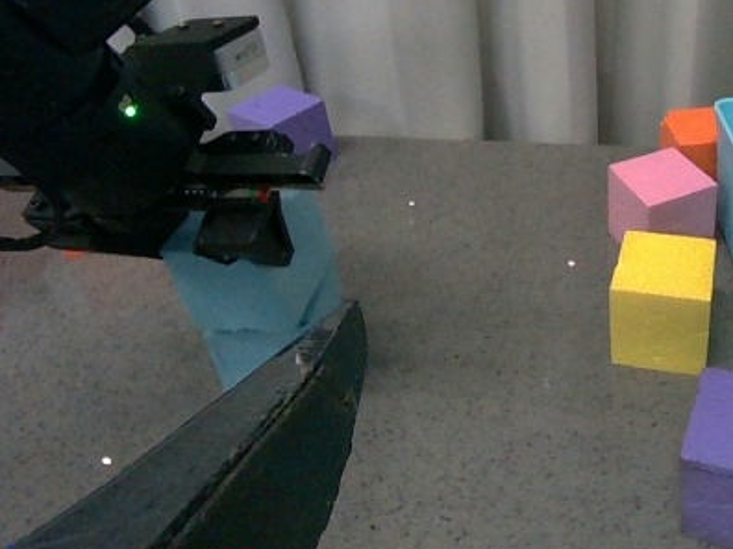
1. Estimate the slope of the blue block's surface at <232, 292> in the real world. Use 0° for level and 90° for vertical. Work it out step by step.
Normal (right, down, forward): (-0.10, 0.69, -0.71)
Up: (-0.18, -0.77, -0.61)
Result: 85°
